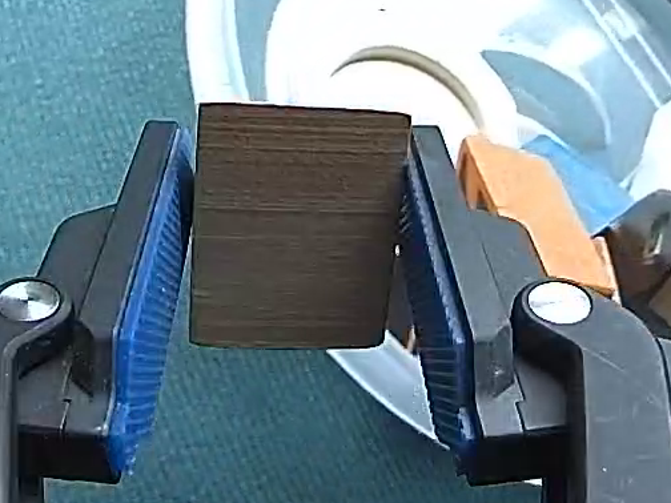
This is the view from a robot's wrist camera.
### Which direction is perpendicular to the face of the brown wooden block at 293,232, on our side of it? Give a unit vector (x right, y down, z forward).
x=0.09, y=0.45, z=-0.89

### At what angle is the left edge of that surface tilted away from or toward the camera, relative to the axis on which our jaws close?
1 degree toward

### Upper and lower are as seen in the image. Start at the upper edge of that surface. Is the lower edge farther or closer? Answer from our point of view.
Farther

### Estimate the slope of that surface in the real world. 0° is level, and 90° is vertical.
49 degrees

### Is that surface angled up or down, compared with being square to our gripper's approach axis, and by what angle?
11 degrees up

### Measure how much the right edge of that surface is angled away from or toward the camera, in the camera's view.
2 degrees away

